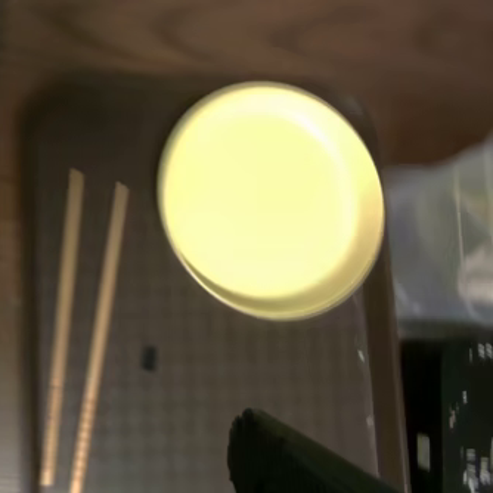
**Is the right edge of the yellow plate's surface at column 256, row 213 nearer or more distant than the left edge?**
more distant

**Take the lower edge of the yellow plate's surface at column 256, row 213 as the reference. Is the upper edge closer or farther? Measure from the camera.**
farther

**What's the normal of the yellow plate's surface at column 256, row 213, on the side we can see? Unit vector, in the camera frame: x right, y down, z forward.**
(0.50, -0.13, -0.86)

